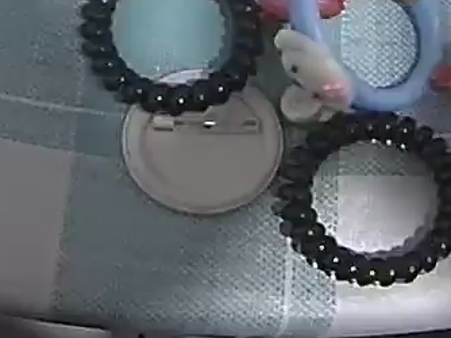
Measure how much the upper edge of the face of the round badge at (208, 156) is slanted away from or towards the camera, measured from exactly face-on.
12° away
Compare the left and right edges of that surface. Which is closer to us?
left
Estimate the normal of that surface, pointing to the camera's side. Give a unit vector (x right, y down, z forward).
x=0.17, y=-0.18, z=-0.97
